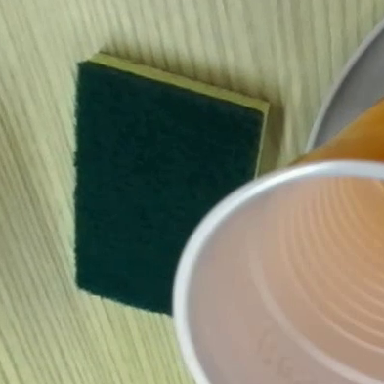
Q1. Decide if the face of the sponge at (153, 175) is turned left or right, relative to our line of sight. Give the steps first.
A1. Normal (right, down, forward): (-0.36, 0.42, -0.83)
Result: left

